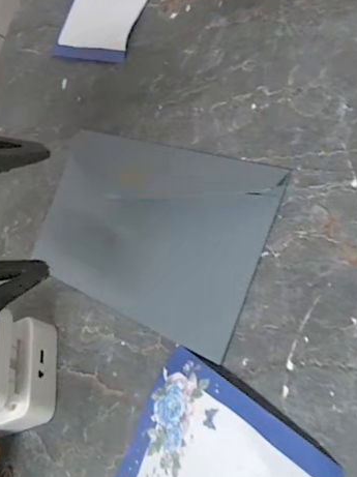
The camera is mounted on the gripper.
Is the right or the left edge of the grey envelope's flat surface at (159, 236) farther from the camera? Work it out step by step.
Normal (right, down, forward): [-0.67, -0.30, -0.68]
Result: Left.
